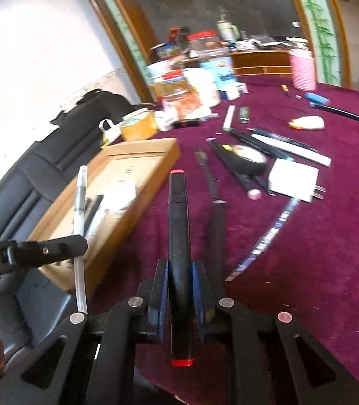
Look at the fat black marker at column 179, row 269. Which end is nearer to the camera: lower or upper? lower
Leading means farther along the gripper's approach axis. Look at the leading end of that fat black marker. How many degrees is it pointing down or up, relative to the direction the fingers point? up by 45°
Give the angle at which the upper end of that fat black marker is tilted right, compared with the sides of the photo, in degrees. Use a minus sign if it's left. -2
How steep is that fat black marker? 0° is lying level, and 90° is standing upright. 10°
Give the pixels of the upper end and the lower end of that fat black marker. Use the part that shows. column 176, row 170 and column 182, row 366
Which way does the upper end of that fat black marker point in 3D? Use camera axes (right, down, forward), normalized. [-0.03, -0.83, 0.56]
